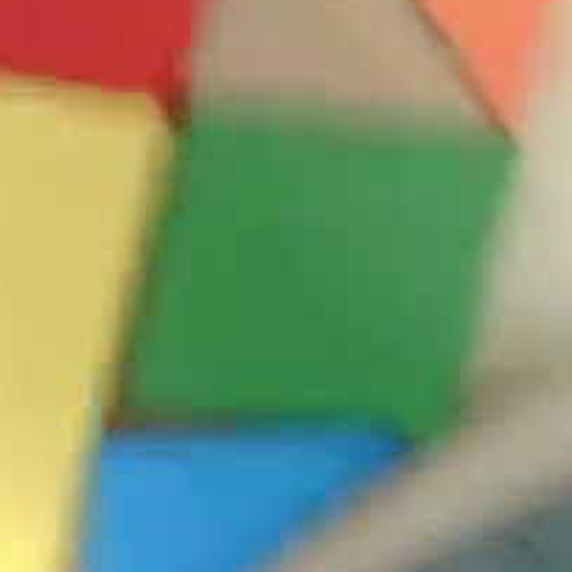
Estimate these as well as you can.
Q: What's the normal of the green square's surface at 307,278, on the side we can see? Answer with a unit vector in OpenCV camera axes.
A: [0.13, -0.01, -0.99]
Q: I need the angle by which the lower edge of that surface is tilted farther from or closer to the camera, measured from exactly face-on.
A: closer by 1 degree
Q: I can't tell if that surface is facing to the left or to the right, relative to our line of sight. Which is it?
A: right
